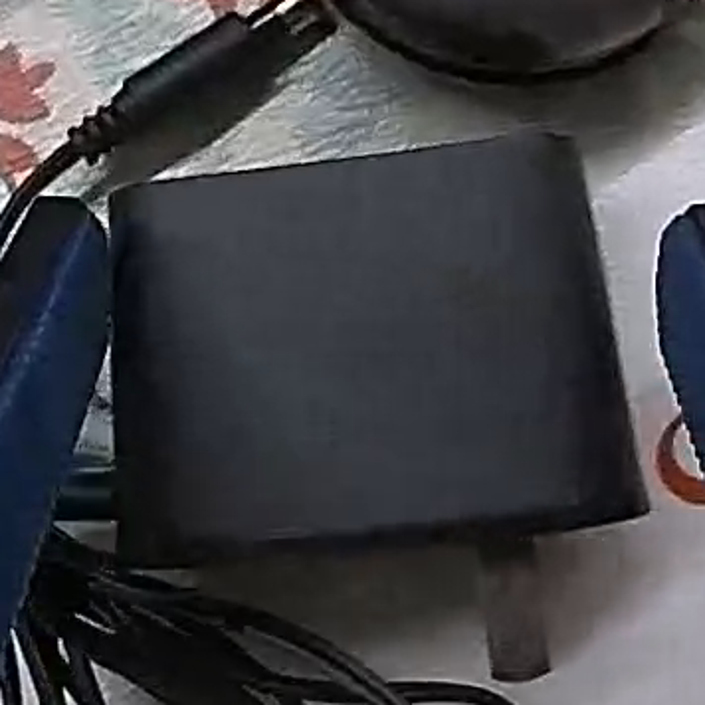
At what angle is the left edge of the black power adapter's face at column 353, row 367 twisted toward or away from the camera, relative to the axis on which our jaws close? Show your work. Normal (right, down, forward): (-0.12, -0.17, -0.98)
Line between the fingertips: (1.00, 0.01, -0.01)
Result: 7° away from the camera.
